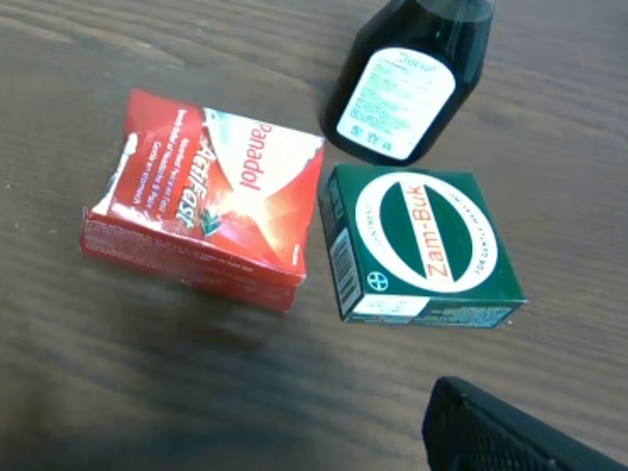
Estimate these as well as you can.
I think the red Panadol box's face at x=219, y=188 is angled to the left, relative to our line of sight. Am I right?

nope

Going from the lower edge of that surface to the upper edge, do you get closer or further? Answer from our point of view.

further

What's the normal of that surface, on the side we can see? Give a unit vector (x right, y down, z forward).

[0.34, -0.45, -0.83]

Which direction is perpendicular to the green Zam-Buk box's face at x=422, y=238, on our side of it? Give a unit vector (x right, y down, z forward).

[0.27, -0.51, -0.82]

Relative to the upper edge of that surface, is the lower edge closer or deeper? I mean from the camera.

closer

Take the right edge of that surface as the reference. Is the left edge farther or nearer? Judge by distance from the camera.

nearer

